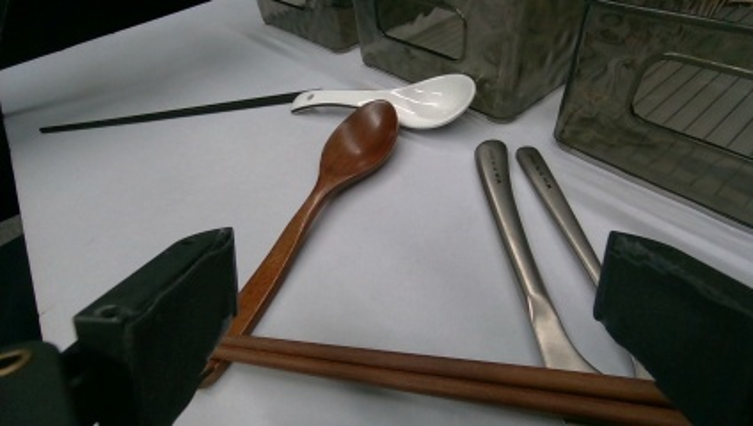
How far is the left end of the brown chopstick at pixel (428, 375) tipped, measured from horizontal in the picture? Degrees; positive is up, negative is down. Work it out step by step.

Ends: left (216, 344); right (686, 411)
Result: 8

